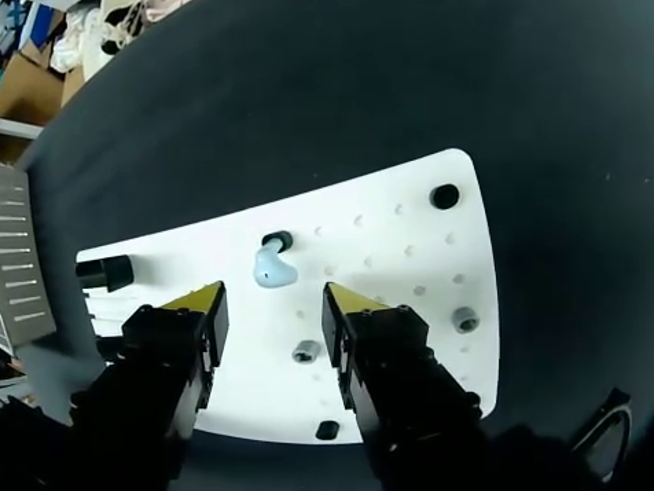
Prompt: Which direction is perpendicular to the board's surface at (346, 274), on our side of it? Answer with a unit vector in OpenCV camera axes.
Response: (-0.20, 0.16, -0.97)

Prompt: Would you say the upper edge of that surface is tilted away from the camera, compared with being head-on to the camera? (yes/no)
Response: no

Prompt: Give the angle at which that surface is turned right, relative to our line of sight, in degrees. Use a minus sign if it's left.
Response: -8

